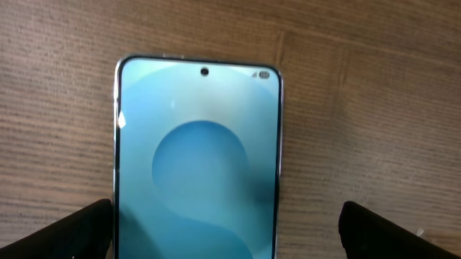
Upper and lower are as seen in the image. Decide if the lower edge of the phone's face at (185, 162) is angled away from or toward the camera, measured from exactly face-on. Away.
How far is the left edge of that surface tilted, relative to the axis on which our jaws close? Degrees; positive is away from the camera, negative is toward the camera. -11
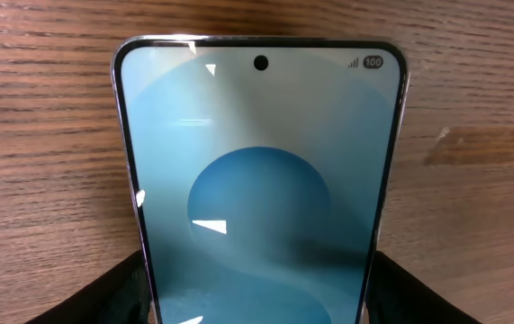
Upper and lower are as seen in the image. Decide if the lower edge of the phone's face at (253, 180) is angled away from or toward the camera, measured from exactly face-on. Away.
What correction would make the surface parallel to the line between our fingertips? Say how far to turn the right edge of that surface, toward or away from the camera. Turn it toward the camera by 4 degrees.
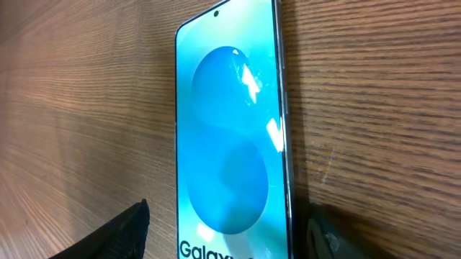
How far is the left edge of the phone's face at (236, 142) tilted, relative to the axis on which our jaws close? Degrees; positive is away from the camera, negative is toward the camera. 36
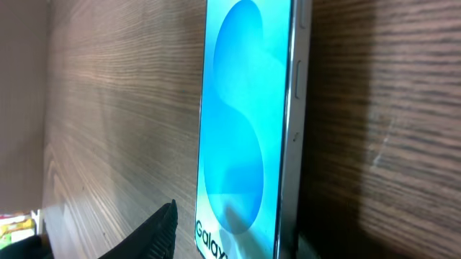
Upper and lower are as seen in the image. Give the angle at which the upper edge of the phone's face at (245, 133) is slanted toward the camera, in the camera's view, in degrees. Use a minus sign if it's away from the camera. -1
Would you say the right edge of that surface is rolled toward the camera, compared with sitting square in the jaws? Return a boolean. True
